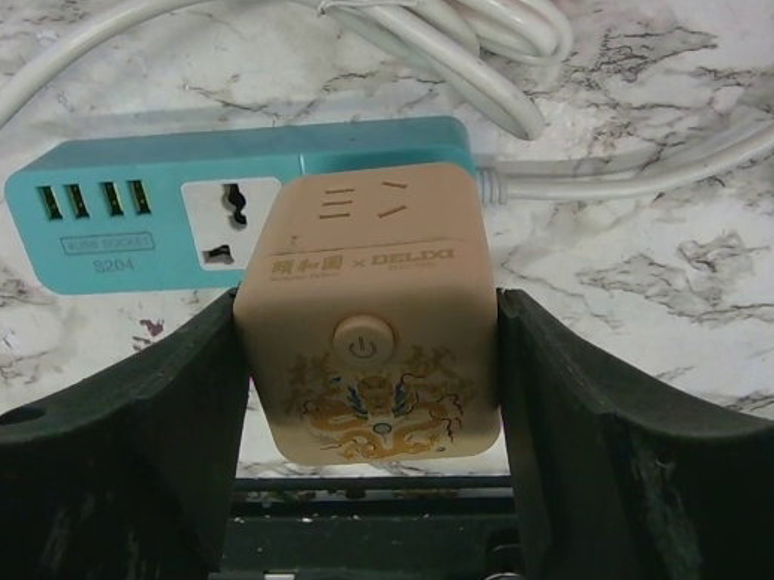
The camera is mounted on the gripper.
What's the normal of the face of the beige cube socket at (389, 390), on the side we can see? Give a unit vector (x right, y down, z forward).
x=-0.04, y=0.55, z=-0.84
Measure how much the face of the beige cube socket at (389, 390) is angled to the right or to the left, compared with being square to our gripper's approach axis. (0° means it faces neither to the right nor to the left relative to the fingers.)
0°.
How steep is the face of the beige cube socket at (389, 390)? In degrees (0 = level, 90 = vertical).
1°.
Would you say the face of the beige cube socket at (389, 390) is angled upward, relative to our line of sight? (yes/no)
No.
